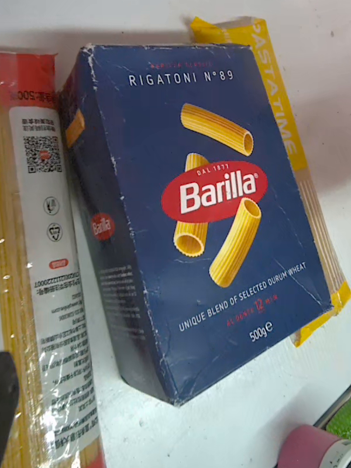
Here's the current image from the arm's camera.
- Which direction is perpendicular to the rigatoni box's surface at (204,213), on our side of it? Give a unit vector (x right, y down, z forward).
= x=0.47, y=-0.15, z=-0.87
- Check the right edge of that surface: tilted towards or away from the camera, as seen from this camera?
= away
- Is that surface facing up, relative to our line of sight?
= yes
